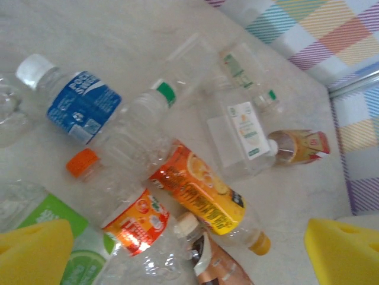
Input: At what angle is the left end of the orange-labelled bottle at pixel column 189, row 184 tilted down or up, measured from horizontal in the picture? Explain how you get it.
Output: Ends: left column 116, row 125; right column 269, row 247
Result: Up by 39°
